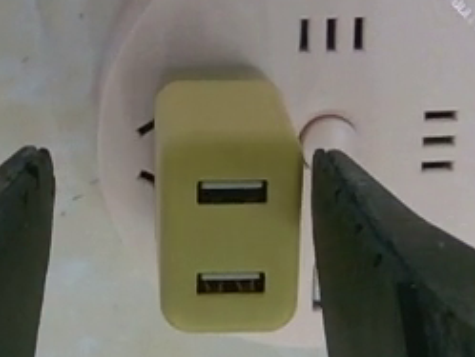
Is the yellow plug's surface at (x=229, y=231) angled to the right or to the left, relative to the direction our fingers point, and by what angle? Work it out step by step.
Normal (right, down, forward): [0.08, 0.37, -0.93]
Fingers: [-0.04, -0.85, 0.53]
Result: Right by 1°
